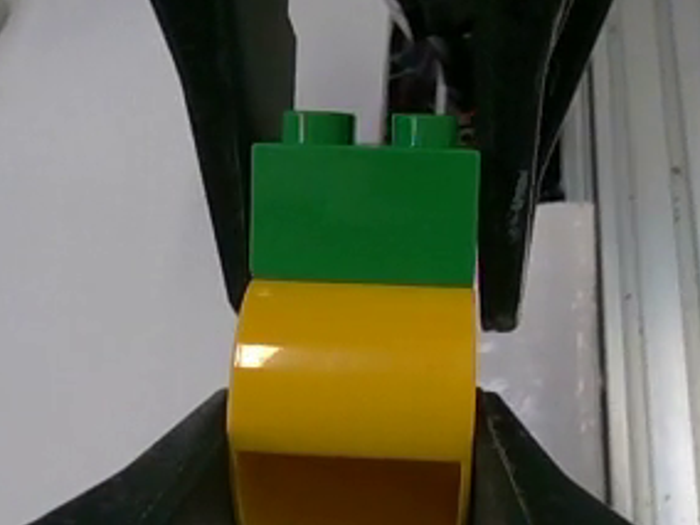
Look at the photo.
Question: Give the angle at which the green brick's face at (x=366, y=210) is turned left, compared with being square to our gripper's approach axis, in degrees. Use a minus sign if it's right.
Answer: 2

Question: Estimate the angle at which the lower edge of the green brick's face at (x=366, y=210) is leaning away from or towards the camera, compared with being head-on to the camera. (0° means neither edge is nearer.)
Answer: 2 degrees away from the camera

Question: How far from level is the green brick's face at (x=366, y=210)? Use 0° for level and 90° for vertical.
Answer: 43 degrees

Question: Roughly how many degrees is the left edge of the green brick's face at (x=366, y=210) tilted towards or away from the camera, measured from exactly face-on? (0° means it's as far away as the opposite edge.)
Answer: 4 degrees away from the camera

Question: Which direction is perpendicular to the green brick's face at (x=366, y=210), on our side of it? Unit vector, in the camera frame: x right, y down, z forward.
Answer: [-0.08, 0.09, -0.99]

